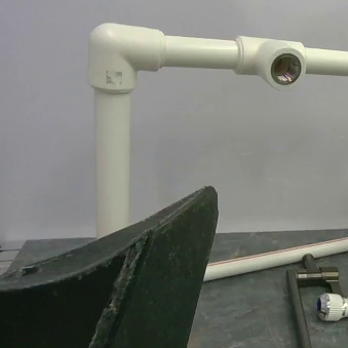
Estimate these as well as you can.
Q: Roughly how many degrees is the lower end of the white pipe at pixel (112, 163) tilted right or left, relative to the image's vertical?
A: 1 degree left.
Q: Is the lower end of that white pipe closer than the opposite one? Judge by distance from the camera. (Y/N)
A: N
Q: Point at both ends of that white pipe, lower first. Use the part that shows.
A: (111, 236) and (113, 91)
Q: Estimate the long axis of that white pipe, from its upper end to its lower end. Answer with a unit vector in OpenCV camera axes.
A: x=-0.04, y=0.91, z=0.41
